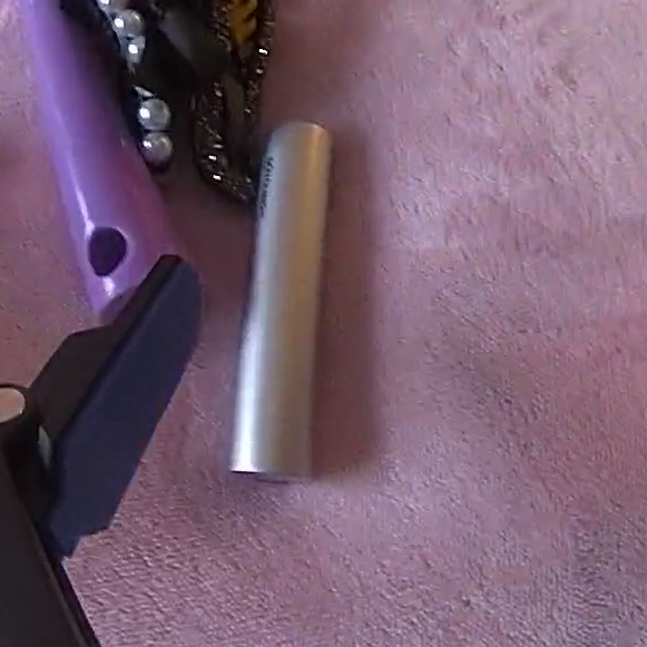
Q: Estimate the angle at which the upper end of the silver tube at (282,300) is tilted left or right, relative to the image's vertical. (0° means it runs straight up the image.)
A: Right by 5°
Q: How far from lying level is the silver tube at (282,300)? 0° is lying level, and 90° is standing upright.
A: 0°
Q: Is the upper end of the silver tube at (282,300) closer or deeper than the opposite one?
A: Deeper
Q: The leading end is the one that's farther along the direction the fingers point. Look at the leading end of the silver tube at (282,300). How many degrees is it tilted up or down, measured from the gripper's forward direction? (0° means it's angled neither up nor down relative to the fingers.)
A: Up by 37°
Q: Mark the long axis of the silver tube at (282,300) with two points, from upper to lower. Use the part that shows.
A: (301,122) and (269,478)
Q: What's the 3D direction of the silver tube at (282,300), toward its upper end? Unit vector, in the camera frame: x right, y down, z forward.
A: [0.07, -0.95, 0.29]
